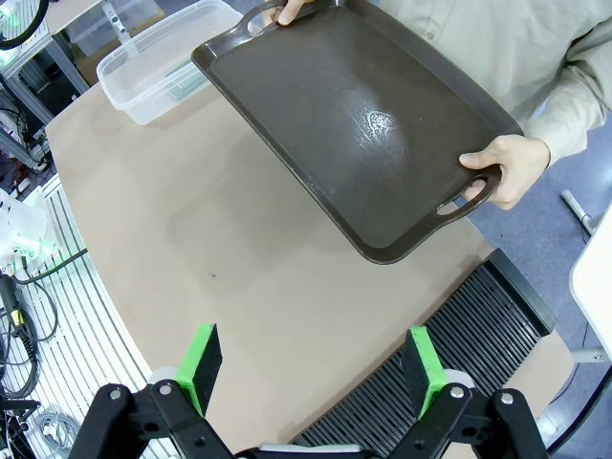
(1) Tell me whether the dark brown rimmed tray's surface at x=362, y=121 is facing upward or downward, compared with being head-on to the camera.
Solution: up
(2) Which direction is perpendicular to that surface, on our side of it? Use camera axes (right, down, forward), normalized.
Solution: (0.00, -0.30, -0.95)
